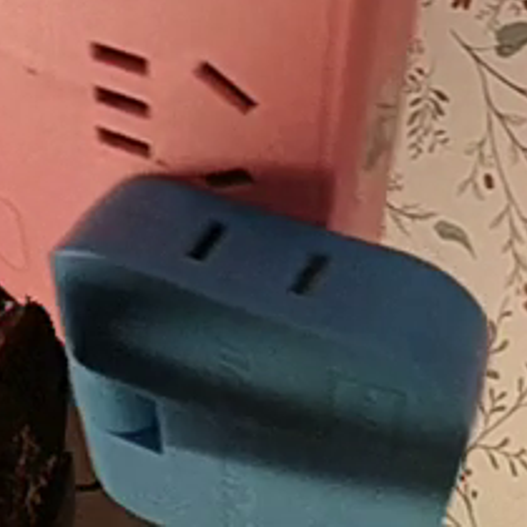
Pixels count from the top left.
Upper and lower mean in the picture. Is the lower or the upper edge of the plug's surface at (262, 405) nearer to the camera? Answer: Upper
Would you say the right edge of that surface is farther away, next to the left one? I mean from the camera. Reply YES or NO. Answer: NO
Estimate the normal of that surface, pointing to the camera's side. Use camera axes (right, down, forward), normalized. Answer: [-0.38, 0.62, -0.69]
